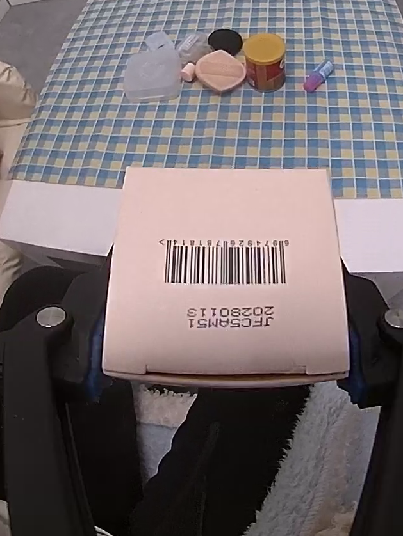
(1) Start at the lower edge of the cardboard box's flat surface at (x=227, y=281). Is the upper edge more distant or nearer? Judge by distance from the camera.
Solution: more distant
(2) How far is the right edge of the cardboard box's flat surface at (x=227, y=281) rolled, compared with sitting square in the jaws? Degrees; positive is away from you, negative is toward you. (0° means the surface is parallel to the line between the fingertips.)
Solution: 0
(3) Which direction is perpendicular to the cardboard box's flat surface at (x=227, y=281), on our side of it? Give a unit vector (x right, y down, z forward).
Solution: [-0.04, -0.30, -0.95]
